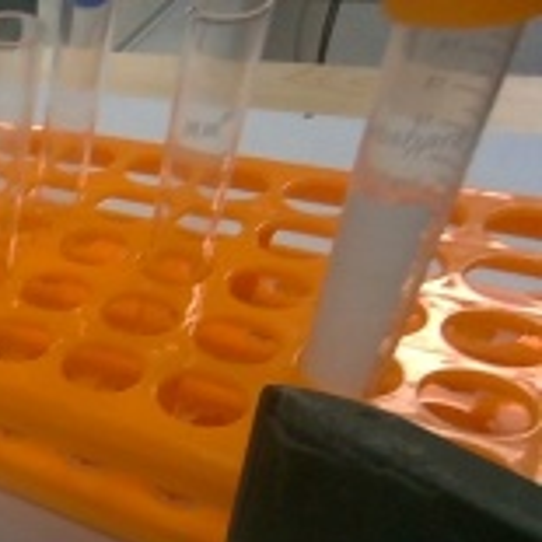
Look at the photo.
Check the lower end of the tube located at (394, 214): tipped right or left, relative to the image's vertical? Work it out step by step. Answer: Ends: lower (332, 392); upper (472, 1)
Result: Left
